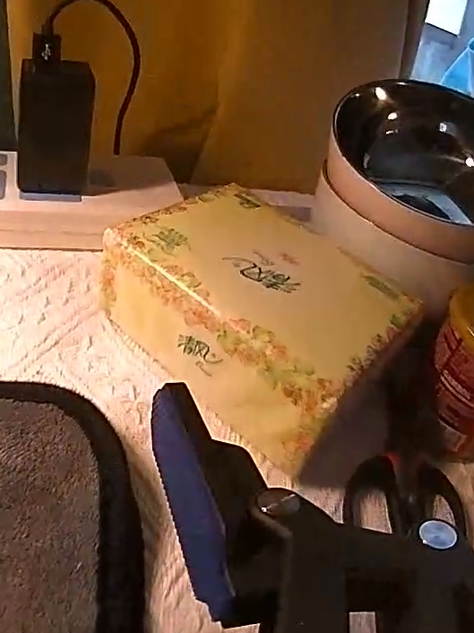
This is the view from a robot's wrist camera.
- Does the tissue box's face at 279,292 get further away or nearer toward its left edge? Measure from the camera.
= Nearer.
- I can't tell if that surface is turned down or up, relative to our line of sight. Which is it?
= Up.
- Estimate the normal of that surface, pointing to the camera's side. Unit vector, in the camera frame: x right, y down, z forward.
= (0.22, -0.72, -0.66)
